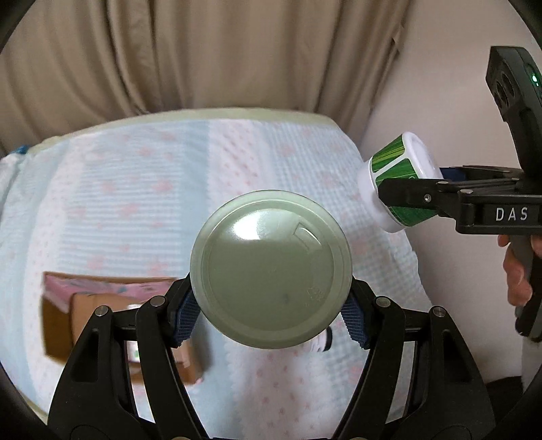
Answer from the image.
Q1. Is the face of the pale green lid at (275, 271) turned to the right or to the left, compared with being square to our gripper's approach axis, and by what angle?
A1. To the right by 2 degrees.

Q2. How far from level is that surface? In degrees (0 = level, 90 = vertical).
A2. 18 degrees.

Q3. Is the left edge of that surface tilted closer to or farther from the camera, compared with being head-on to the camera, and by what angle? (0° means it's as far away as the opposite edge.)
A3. Closer to the camera by 4 degrees.

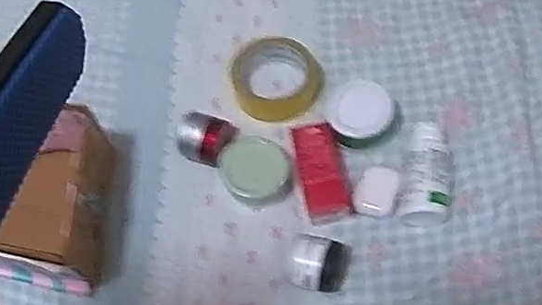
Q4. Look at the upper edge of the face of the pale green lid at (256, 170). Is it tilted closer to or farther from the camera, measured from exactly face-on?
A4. Farther from the camera.

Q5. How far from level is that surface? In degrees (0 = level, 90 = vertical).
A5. 4 degrees.

